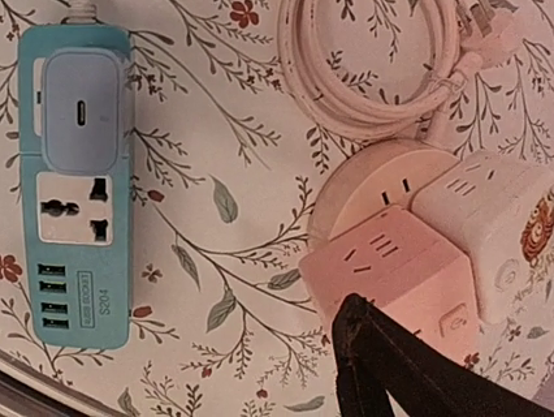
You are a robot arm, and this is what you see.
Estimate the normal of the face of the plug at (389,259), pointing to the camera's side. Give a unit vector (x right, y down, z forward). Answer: [-0.39, -0.80, -0.46]
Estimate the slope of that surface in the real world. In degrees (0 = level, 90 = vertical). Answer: 88°
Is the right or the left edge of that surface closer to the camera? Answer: the right edge
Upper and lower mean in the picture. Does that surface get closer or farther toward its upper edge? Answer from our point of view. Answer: farther
